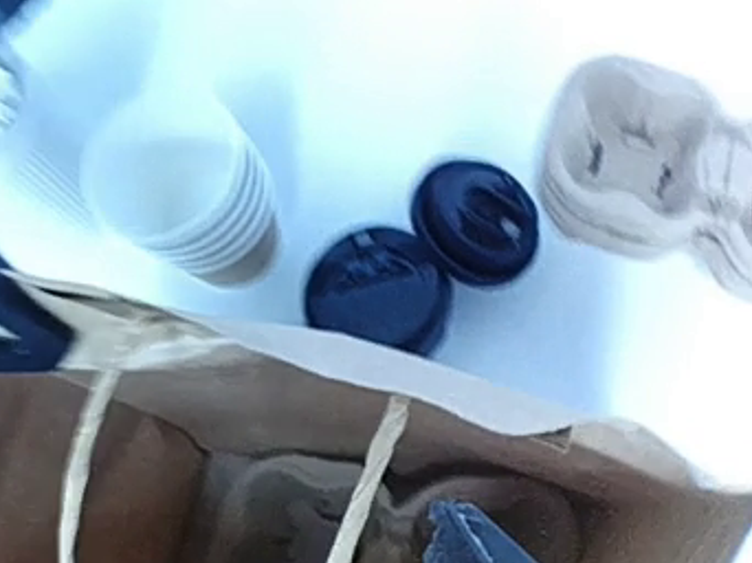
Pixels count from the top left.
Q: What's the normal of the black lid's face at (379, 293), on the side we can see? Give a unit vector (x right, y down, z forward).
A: (-0.10, -0.31, -0.94)
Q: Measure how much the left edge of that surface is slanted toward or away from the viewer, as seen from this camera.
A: 6° away
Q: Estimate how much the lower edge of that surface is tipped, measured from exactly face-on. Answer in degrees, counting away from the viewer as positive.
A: -17
